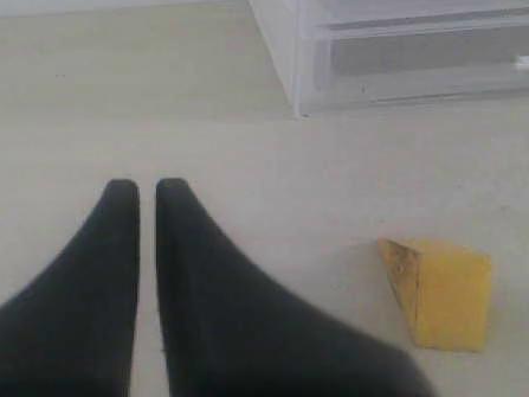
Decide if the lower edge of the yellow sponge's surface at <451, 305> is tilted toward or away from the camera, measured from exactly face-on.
away
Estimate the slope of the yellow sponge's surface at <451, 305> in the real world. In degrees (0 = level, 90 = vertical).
67 deg
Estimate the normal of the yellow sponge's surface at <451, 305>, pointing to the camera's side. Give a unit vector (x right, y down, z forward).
x=-0.01, y=0.33, z=-0.94
